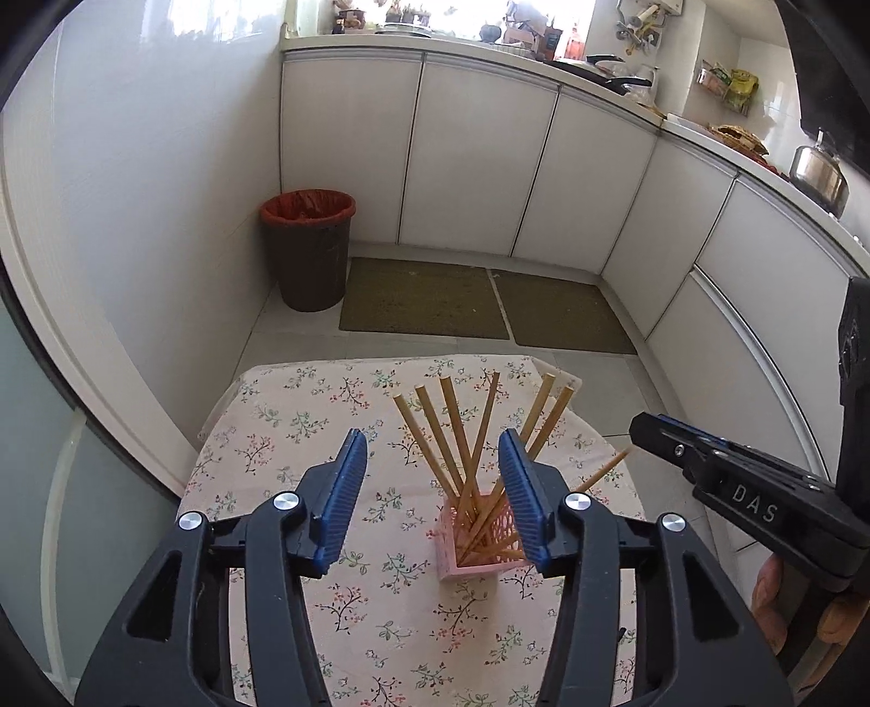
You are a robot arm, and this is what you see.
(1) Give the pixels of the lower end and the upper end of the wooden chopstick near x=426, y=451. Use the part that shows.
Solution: x=458, y=507 and x=396, y=395
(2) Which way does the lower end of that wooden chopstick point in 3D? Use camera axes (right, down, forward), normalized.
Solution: [0.41, 0.88, 0.26]
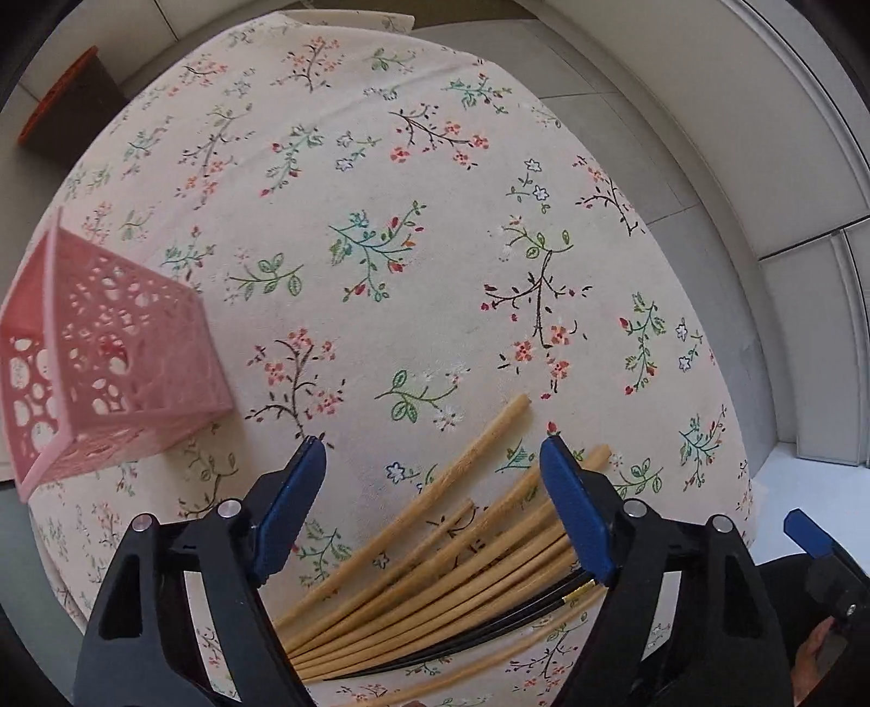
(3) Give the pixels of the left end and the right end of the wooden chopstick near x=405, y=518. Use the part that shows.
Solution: x=275, y=626 and x=526, y=395
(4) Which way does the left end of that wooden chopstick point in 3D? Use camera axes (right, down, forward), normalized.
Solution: [-0.69, 0.72, -0.09]
